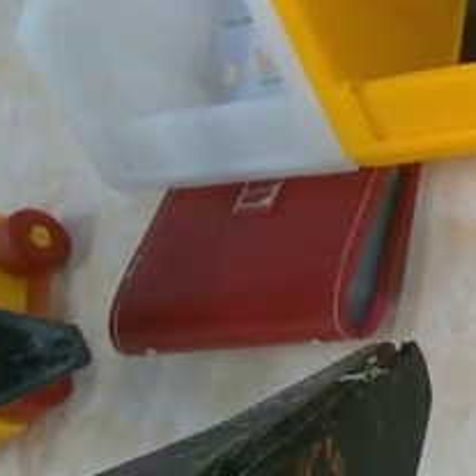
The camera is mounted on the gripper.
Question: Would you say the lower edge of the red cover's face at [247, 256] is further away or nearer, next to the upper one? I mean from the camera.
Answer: Nearer.

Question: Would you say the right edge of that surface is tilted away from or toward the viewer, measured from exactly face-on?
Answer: Toward.

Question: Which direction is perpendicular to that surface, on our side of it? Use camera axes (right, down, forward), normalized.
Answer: x=-0.68, y=-0.43, z=-0.59

